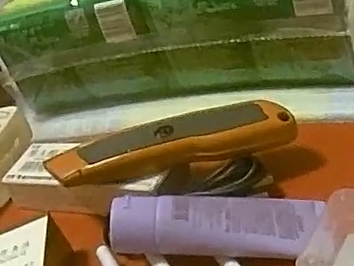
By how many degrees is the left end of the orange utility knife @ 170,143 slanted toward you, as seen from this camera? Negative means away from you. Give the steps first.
Ends: left 47,175; right 295,119
Axis, right to left (right, down, forward): x=-0.97, y=0.22, z=0.11
Result: -7
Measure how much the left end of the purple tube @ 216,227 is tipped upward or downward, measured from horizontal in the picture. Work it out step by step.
Ends: left 109,226; right 323,233
Result: 2° up.
